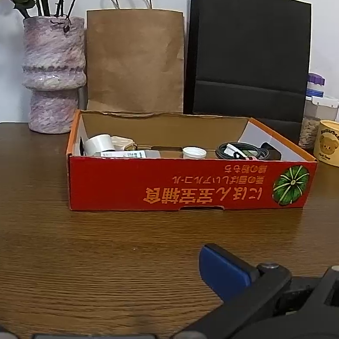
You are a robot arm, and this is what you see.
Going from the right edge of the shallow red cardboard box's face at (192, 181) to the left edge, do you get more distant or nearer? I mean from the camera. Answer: Nearer
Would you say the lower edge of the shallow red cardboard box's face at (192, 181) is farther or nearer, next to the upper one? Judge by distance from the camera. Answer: Farther
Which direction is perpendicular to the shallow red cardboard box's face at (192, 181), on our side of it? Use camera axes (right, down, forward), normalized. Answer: [0.21, 0.45, -0.87]
